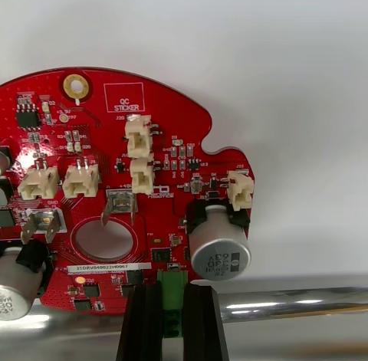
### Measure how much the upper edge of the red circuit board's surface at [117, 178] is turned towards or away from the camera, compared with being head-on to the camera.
28 degrees towards the camera

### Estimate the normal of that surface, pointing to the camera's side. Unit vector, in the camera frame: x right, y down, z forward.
(0.11, 0.48, -0.87)

